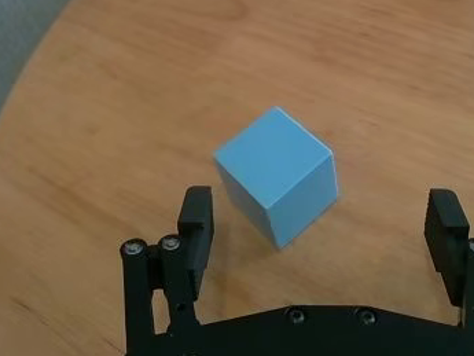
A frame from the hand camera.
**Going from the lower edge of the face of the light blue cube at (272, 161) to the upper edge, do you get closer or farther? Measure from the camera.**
farther

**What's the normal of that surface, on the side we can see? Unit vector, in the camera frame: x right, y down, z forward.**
x=-0.20, y=-0.51, z=-0.83

